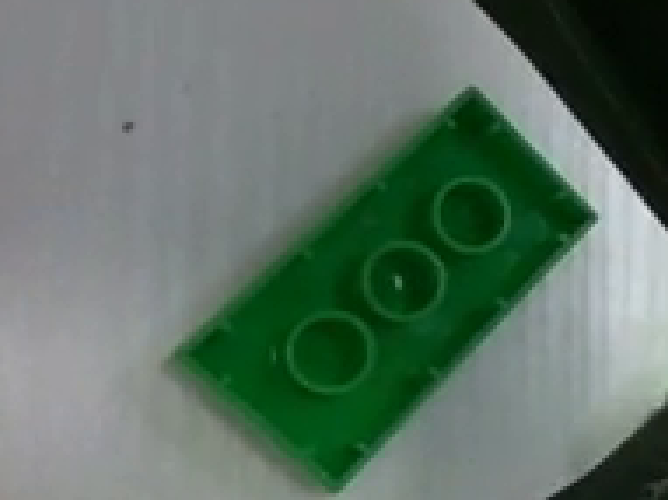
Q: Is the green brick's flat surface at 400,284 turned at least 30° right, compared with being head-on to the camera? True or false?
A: False.
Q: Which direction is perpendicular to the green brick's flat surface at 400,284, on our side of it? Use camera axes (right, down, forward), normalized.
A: [0.20, -0.15, -0.97]
